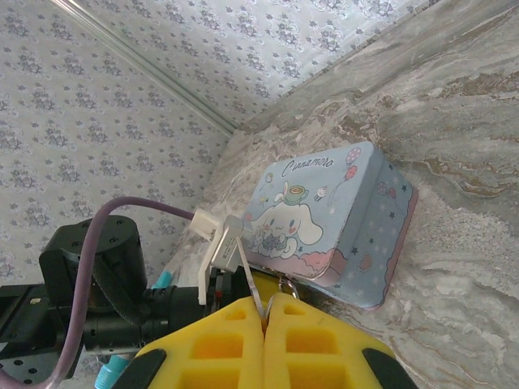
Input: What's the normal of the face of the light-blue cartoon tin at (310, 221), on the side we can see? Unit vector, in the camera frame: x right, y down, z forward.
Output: [-0.75, -0.51, -0.43]
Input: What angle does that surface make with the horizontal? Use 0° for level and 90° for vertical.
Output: 1 degree
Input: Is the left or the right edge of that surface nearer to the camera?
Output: right
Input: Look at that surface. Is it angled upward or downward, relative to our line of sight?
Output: up
